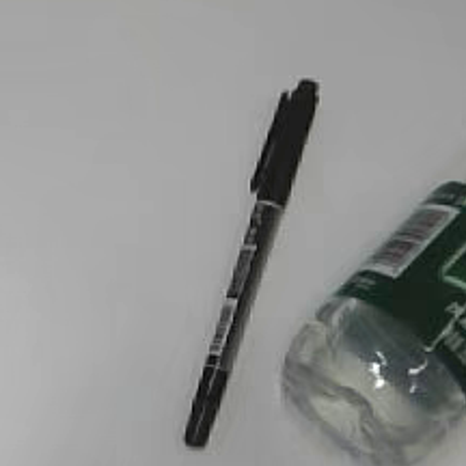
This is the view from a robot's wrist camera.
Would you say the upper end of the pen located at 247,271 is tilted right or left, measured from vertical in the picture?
right

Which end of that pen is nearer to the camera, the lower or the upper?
lower

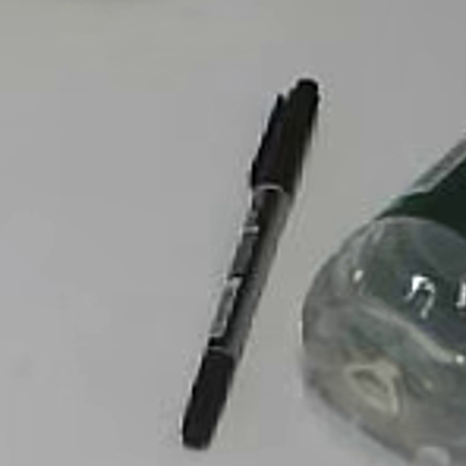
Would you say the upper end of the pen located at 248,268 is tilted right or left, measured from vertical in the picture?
right

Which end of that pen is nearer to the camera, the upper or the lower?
lower

